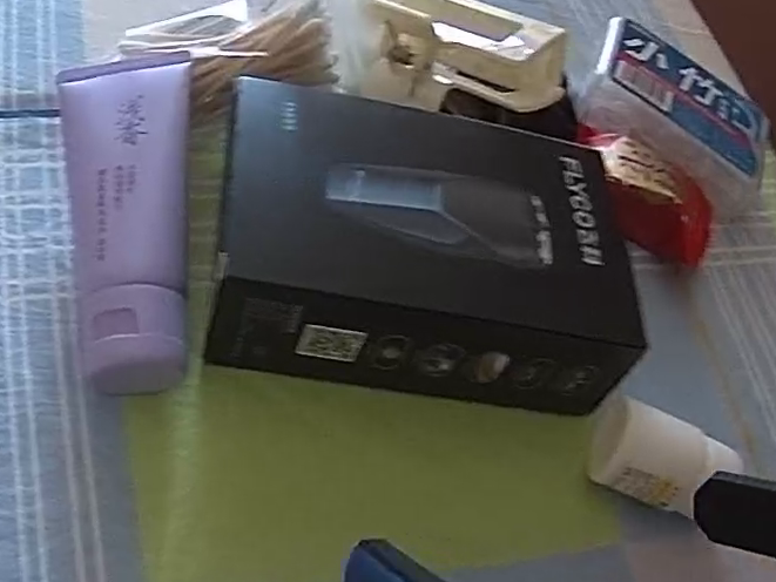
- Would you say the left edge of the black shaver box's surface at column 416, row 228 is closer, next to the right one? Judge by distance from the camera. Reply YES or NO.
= YES
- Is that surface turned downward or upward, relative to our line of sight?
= Upward.
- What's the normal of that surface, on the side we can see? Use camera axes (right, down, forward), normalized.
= (0.30, -0.54, -0.79)
